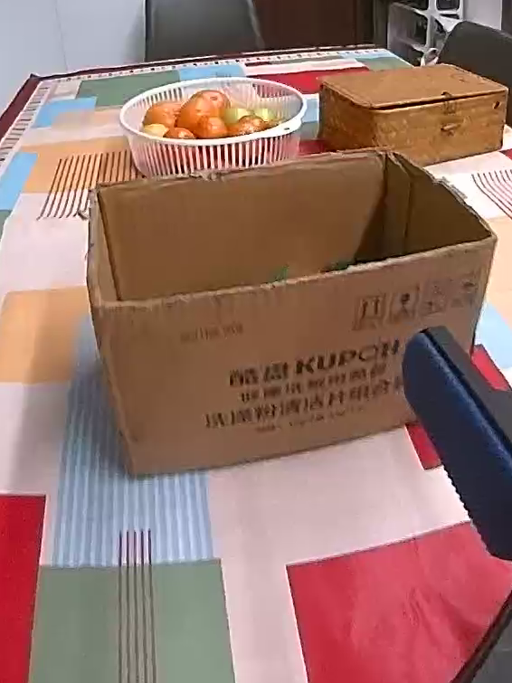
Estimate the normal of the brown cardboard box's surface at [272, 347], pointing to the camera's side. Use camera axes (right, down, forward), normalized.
x=0.22, y=0.66, z=-0.72
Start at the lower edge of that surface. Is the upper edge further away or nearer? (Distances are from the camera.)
Nearer
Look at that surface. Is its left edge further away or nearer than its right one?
Nearer
